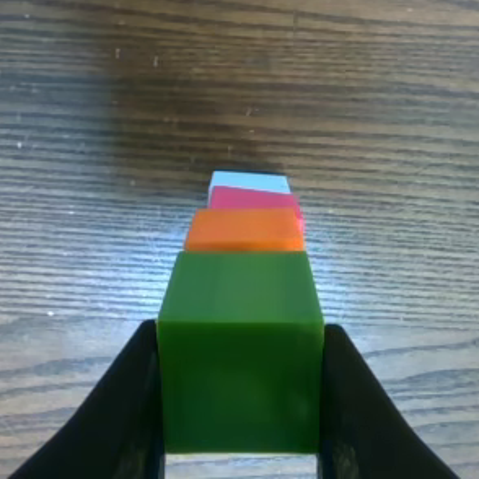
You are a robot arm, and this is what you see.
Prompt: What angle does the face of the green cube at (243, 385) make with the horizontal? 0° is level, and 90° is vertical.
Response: 7°

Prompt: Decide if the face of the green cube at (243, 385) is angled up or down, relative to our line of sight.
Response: Down

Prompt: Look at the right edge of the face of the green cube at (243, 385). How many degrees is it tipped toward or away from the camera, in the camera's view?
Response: Toward by 1°

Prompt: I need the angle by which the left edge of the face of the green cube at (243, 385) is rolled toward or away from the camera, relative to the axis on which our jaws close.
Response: Toward by 4°

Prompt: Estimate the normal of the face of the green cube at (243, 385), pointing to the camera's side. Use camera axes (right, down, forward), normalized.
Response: [-0.02, 0.20, -0.98]

